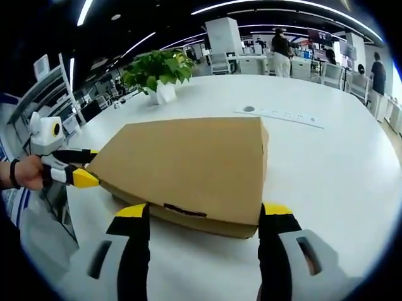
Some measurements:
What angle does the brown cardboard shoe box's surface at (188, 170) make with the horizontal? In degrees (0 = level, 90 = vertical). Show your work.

Normal (right, down, forward): x=-0.23, y=-0.72, z=-0.65
Up: x=-0.22, y=-0.73, z=-0.64
Result: 1 degree

